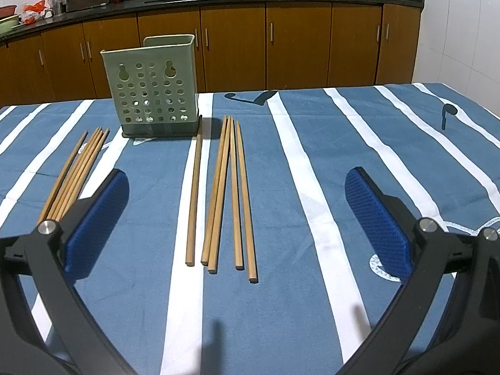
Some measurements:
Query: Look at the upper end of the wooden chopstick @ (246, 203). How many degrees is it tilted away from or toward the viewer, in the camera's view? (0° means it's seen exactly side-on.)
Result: 46° away from the viewer
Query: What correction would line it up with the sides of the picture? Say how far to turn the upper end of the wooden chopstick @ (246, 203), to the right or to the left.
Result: turn it 6° to the right
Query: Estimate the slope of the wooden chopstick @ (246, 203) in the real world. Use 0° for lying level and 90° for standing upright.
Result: 1°
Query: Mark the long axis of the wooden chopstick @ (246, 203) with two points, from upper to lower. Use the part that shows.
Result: (237, 122) and (254, 283)
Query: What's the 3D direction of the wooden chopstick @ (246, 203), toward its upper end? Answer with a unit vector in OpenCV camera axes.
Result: [-0.09, -0.71, 0.70]
